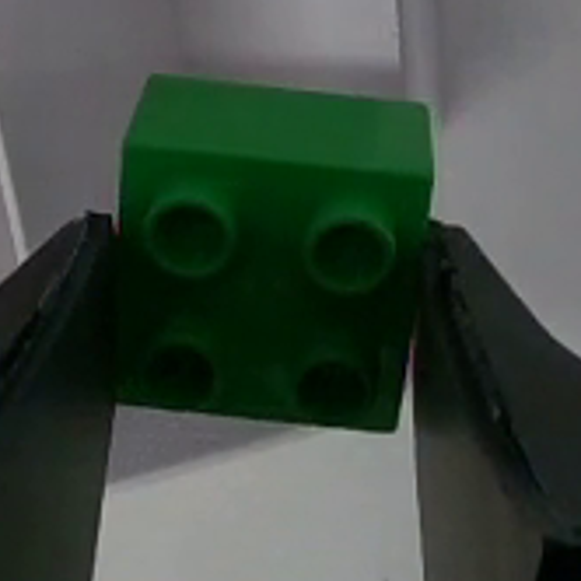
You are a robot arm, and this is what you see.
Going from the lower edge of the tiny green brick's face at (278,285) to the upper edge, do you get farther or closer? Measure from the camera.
closer
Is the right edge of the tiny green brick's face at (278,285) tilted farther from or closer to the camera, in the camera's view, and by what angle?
4 deg closer
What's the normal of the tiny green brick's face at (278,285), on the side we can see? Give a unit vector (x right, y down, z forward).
(-0.05, 0.48, -0.87)
